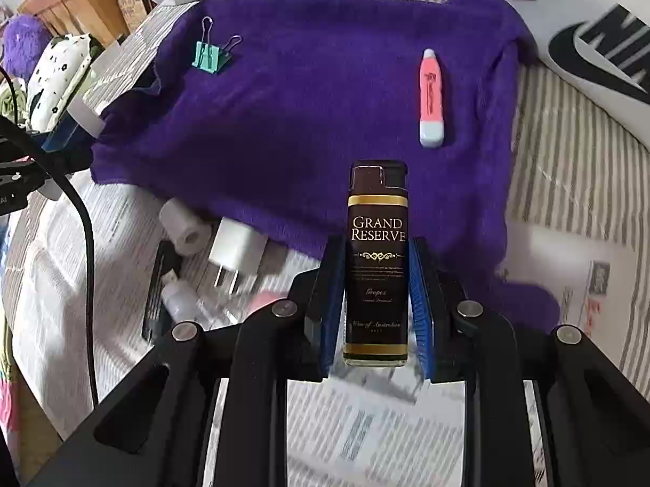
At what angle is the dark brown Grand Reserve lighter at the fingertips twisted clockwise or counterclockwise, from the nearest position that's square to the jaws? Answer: 2° clockwise.
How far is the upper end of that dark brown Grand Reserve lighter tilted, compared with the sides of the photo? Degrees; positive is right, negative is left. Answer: 1
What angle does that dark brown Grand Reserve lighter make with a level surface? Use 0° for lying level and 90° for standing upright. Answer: 5°.
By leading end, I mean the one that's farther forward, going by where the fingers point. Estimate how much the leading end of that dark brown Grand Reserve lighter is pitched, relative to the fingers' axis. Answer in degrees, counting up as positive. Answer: 51
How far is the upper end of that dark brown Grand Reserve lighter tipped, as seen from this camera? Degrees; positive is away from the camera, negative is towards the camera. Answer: 7
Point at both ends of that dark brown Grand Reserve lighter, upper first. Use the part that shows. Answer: (379, 160) and (374, 366)
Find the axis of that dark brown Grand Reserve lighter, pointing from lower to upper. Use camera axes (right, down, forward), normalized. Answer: (0.07, -0.98, 0.17)
